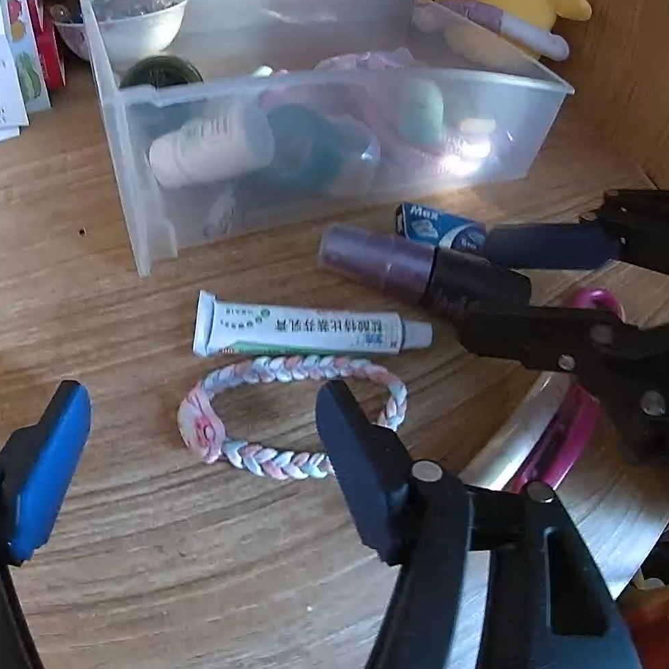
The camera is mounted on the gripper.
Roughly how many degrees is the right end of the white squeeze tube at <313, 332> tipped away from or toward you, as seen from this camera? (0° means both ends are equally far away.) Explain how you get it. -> Ends: right <432, 337>; left <194, 324>
Axis, left to right (right, down, forward): x=0.98, y=0.05, z=0.17
Result: 7 degrees away from me
